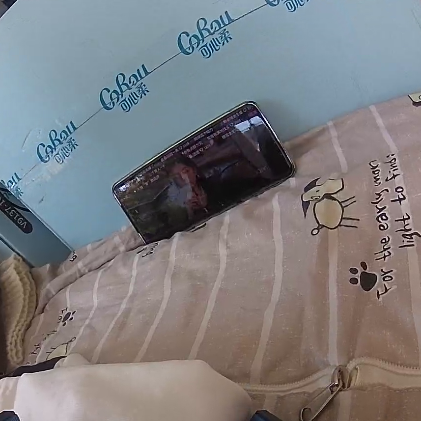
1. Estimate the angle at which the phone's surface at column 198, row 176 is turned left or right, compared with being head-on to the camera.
15 deg left.
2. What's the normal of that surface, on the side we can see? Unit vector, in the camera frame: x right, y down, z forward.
x=-0.24, y=0.09, z=-0.97
